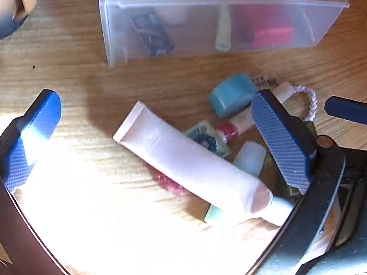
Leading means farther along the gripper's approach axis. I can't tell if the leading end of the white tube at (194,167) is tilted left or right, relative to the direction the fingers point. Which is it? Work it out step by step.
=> Ends: left (124,117); right (267,209)
Axis, right to left (right, down, forward): x=-0.81, y=-0.59, z=-0.09
Fingers: x=-0.11, y=-0.68, z=0.73
Result: left
